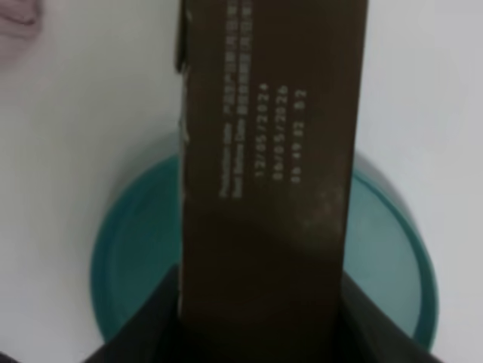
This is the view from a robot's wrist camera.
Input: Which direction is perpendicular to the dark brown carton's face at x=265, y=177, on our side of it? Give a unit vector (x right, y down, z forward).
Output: x=0.03, y=0.15, z=-0.99
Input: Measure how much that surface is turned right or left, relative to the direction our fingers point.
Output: 0°.
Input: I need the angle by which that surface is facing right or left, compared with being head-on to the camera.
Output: Right by 5°.
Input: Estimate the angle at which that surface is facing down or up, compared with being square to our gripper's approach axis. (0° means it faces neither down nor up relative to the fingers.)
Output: Up by 14°.
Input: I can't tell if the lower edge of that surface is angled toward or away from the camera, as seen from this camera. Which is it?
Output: Away from the camera.
